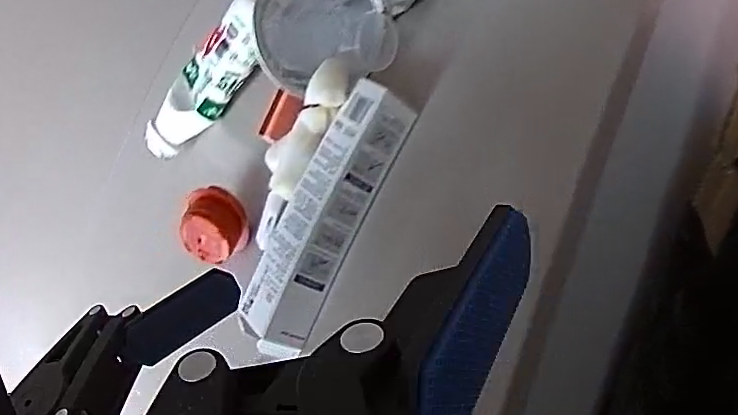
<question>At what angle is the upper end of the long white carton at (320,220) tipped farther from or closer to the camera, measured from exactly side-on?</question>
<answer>8 deg closer</answer>
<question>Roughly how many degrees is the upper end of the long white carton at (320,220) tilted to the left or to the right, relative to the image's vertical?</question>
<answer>27 deg right</answer>
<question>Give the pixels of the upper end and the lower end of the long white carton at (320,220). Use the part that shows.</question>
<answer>(392,93) and (259,350)</answer>
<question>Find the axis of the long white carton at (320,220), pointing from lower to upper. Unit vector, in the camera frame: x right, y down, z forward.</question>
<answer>[0.50, -0.86, -0.07]</answer>
